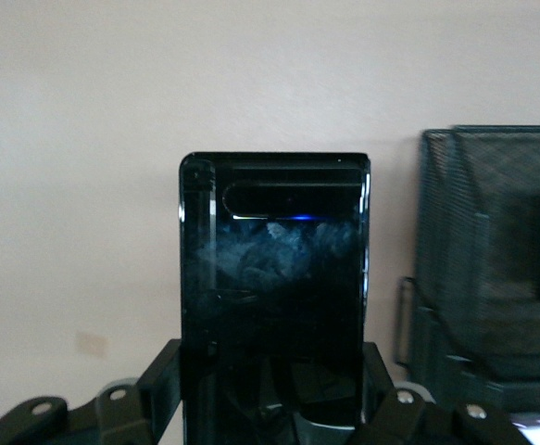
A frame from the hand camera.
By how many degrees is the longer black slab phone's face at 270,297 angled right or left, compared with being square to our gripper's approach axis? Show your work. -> Normal (right, down, forward): x=-0.13, y=0.09, z=-0.99
Fingers: x=0.07, y=-0.11, z=0.99
Result: 3 deg left
